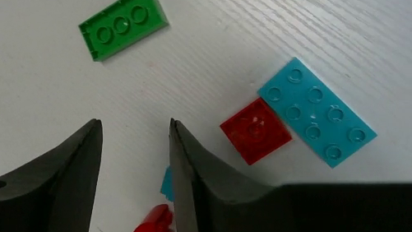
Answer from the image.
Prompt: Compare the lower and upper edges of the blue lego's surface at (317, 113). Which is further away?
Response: Lower

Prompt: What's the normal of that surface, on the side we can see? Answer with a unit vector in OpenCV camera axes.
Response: [-0.16, 0.16, -0.97]

